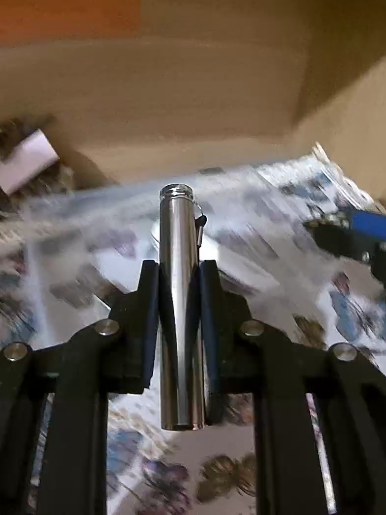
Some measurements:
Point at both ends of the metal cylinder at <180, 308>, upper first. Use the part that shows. <175, 183> and <184, 430>
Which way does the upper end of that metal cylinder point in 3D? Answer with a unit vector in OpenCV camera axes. x=-0.06, y=-0.92, z=0.40
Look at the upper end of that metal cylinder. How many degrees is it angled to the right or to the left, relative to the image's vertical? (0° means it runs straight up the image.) 2° left
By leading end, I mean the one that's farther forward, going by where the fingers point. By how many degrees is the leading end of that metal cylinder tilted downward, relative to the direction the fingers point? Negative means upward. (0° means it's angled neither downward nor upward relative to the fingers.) -39
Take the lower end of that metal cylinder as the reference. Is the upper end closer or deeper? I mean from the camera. deeper
